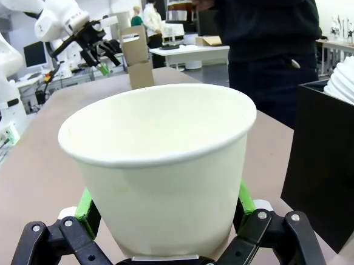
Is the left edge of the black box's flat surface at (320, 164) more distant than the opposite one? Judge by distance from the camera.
yes
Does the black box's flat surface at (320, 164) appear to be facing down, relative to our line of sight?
yes
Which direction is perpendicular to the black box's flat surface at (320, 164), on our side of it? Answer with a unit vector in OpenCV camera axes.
[-0.94, 0.23, -0.27]
